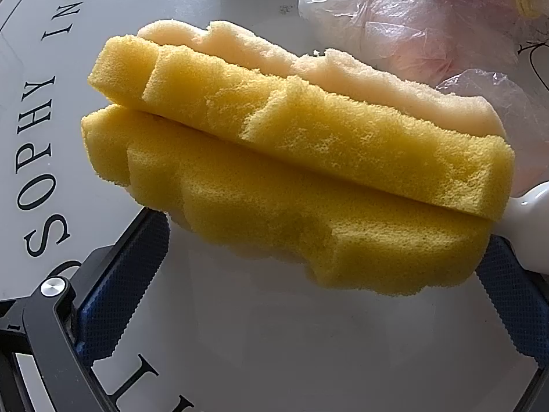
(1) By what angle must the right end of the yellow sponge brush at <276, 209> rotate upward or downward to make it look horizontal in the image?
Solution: turn it upward by 19 deg
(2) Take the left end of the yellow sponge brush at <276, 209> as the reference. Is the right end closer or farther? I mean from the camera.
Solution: closer
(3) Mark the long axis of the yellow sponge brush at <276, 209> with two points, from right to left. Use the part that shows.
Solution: <480, 267> and <79, 127>
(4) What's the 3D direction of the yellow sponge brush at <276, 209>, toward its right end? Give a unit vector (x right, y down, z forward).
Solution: x=0.92, y=0.32, z=-0.21
